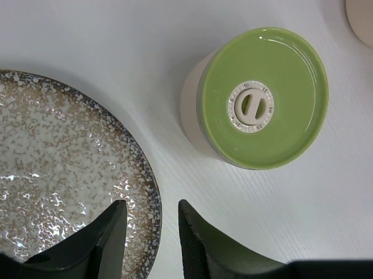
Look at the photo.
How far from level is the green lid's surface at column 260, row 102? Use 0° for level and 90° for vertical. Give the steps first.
Normal (right, down, forward): (0.30, 0.09, -0.95)
Up: (0.33, 0.04, -0.94)
Result: 3 deg

